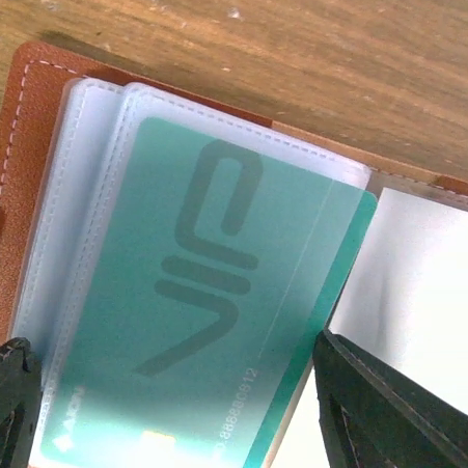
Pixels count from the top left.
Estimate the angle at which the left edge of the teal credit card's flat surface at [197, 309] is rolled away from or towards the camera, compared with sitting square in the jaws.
4° towards
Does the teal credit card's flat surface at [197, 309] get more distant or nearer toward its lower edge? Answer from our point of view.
more distant
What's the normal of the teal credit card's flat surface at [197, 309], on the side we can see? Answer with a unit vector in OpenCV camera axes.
x=0.20, y=0.25, z=-0.95
